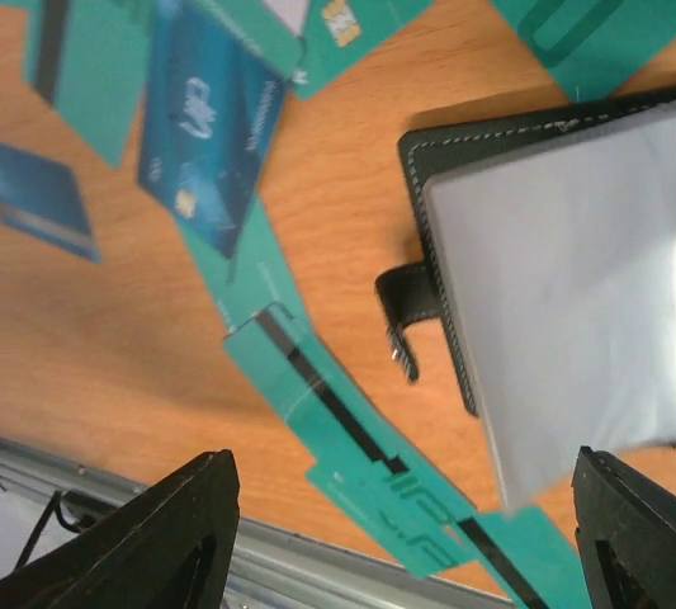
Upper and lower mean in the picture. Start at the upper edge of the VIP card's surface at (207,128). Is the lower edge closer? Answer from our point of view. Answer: No.
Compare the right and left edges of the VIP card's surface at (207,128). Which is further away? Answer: Left.
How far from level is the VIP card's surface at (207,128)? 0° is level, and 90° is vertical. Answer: 1 deg.
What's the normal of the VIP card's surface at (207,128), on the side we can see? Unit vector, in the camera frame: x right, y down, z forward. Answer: [-0.54, 0.51, -0.67]
